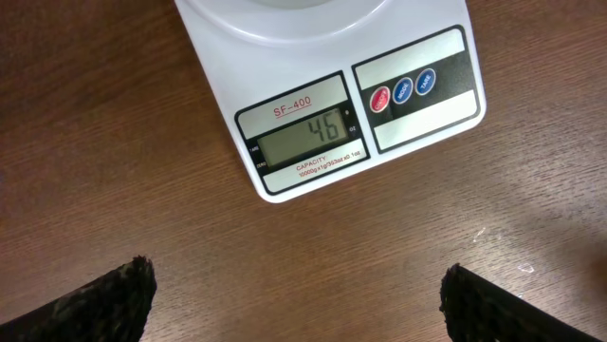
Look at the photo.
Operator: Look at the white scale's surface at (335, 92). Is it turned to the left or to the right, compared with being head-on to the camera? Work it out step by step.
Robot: Normal (right, down, forward): x=0.07, y=0.26, z=-0.96
Result: Right
